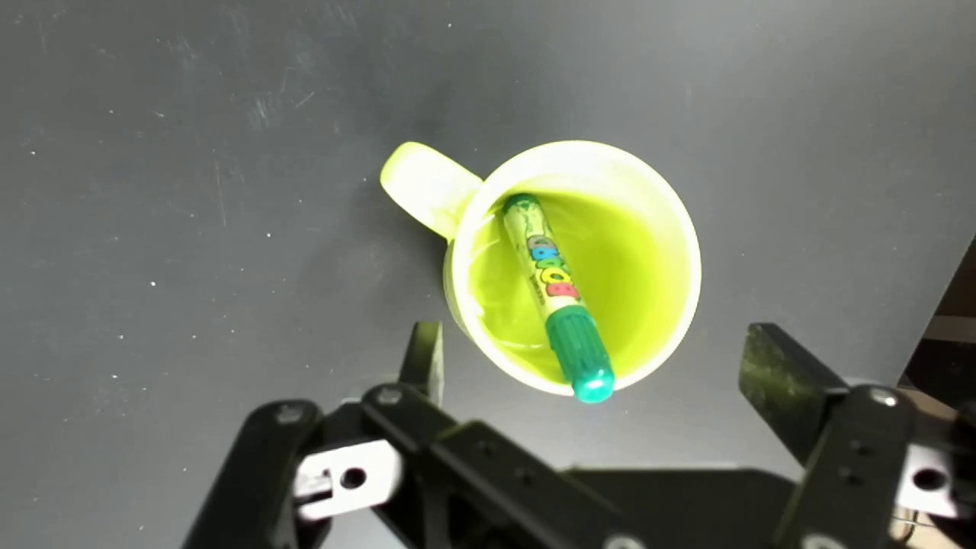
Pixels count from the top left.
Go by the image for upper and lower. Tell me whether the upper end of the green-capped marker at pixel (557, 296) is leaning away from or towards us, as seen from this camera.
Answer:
away
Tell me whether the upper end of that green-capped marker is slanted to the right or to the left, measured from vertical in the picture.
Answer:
left
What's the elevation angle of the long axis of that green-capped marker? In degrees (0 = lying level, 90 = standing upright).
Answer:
50°
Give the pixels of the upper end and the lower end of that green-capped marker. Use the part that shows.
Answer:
(515, 194) and (600, 401)
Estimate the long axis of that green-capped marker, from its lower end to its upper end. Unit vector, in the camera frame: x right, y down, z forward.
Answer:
x=-0.17, y=-0.62, z=0.76
